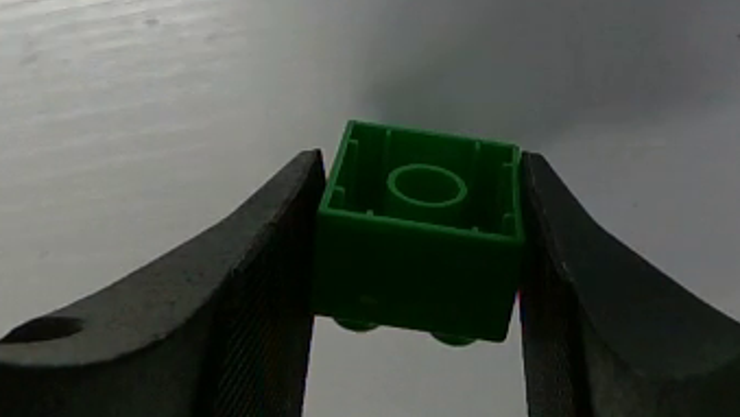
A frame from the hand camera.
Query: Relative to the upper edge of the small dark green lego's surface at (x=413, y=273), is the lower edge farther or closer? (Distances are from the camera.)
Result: farther
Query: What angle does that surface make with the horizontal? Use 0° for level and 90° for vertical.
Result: 10 deg
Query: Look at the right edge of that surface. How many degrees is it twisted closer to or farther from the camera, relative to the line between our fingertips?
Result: 4 deg closer
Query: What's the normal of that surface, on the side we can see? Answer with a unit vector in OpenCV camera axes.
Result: x=-0.16, y=0.51, z=-0.84
